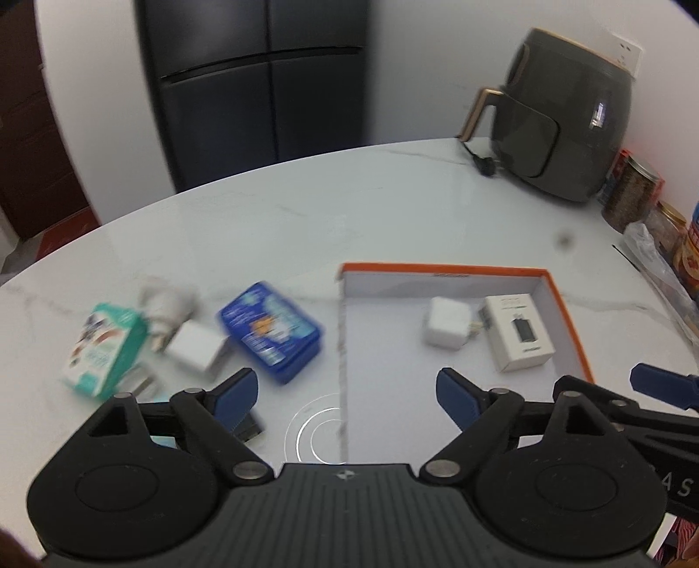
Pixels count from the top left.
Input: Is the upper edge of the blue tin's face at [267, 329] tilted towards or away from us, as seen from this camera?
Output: Away from us.
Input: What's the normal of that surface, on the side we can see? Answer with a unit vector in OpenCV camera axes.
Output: [0.03, -0.64, -0.77]
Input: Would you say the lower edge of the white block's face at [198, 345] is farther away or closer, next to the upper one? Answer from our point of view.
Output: Closer.
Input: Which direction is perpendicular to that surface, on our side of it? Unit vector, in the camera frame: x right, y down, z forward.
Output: [0.04, -0.64, -0.77]
